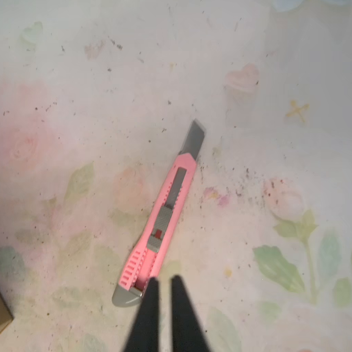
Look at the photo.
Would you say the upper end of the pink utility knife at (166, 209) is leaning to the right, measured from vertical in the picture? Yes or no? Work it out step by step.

Ends: upper (202, 123); lower (124, 310)
Result: yes

